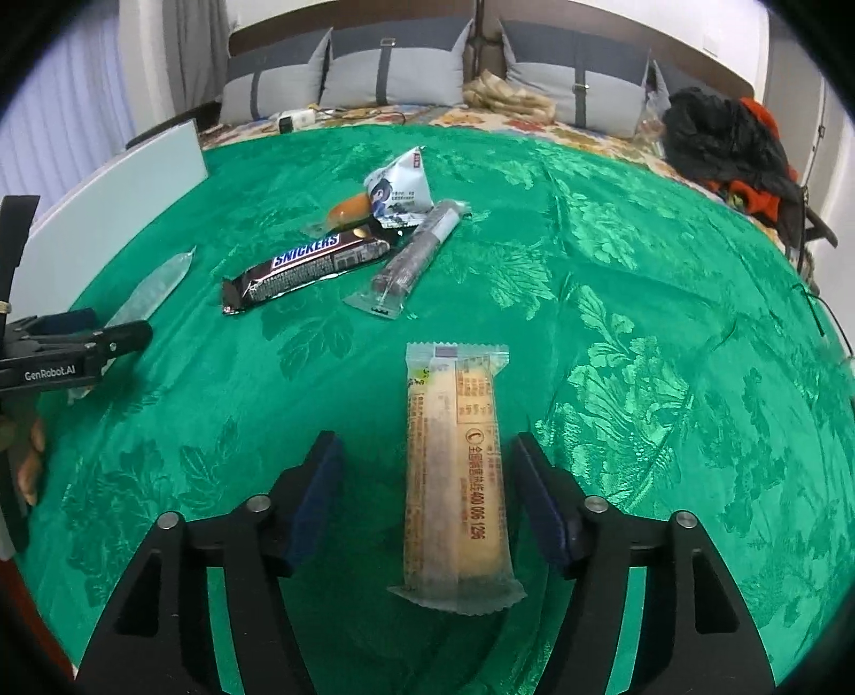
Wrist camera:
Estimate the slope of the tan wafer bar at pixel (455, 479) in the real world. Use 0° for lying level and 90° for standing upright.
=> 1°
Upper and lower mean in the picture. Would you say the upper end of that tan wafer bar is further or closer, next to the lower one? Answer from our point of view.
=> Further
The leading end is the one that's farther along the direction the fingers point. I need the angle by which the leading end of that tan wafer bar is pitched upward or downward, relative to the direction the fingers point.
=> 37° up
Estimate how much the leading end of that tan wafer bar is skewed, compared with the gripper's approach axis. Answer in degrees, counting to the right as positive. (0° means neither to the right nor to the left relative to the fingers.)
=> 1
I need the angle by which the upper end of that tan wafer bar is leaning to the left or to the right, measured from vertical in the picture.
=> 1° left
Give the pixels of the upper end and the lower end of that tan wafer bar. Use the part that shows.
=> (449, 340) and (456, 616)
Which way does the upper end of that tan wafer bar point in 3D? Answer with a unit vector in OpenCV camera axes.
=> (0.01, -0.77, 0.64)
